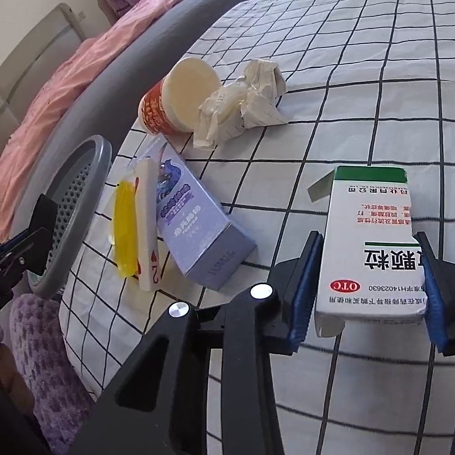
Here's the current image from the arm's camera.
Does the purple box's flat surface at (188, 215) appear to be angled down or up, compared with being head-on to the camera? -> Up.
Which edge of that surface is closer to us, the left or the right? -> Right.
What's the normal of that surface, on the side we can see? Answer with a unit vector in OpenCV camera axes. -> [-0.55, -0.42, -0.72]
